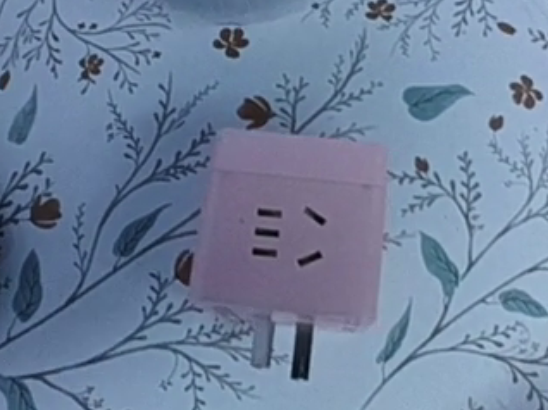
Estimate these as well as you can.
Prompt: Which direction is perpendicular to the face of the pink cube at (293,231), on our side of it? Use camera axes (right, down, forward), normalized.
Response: [-0.07, -0.28, -0.96]

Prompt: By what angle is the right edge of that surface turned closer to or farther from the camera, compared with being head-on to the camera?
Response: 3° closer

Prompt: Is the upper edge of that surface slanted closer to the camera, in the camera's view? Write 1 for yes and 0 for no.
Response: 0

